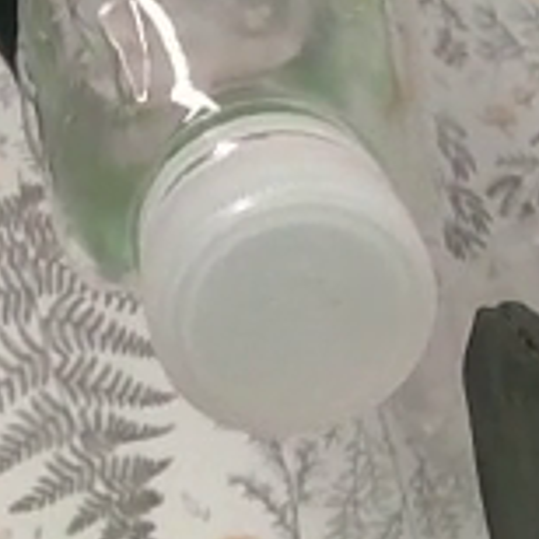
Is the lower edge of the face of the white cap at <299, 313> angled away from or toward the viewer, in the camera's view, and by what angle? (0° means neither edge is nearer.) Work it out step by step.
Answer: Normal (right, down, forward): x=0.15, y=0.48, z=-0.87
Result: 31 deg away from the viewer.
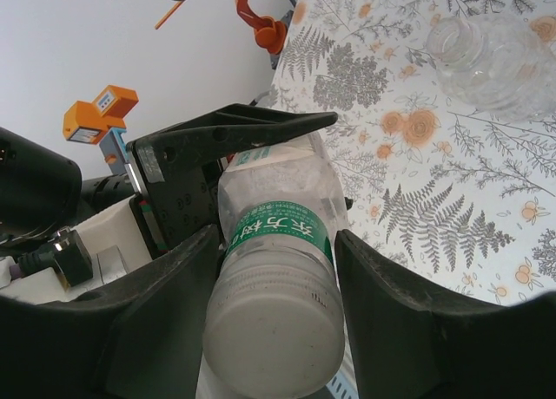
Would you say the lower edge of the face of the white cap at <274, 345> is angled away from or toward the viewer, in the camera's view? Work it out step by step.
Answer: Normal (right, down, forward): x=-0.10, y=0.32, z=-0.94
Result: Away from the viewer.
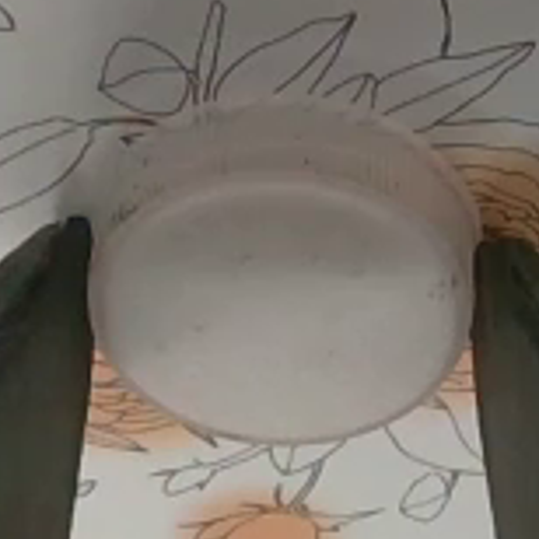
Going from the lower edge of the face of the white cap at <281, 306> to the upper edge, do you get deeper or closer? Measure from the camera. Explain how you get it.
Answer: Normal (right, down, forward): x=-0.04, y=0.64, z=-0.77
Result: Closer.
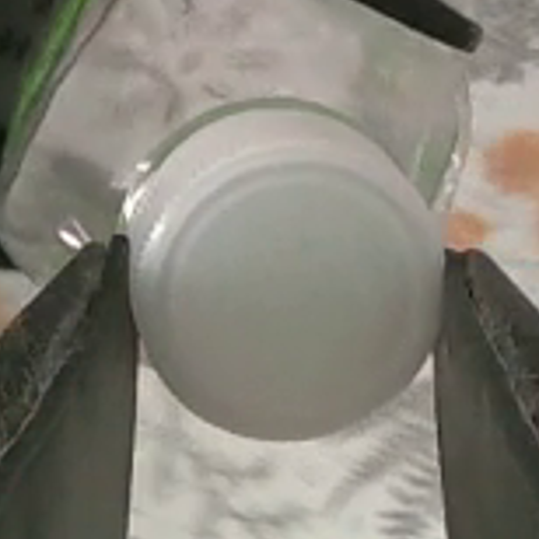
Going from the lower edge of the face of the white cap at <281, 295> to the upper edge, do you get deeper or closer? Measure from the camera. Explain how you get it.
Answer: Normal (right, down, forward): x=0.06, y=0.32, z=-0.94
Result: Closer.
